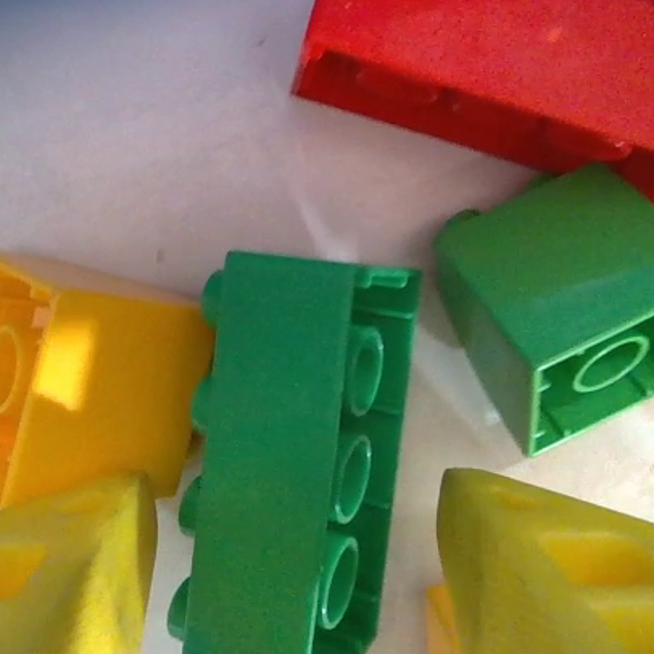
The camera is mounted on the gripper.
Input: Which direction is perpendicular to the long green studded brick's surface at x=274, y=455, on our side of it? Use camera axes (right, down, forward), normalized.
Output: (-0.15, 0.09, -0.98)
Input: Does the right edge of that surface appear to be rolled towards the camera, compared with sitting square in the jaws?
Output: Yep
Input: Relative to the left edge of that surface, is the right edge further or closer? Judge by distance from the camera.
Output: Closer
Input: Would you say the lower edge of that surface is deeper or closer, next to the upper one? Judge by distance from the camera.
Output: Deeper
